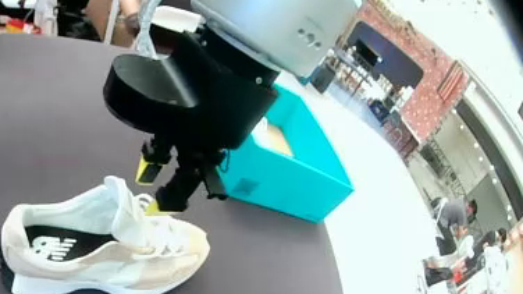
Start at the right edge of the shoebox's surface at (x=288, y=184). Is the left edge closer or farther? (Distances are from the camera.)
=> Closer.
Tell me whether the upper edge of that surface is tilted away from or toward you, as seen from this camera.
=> Toward.
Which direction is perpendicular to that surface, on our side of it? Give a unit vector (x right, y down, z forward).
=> [0.26, 0.64, -0.72]
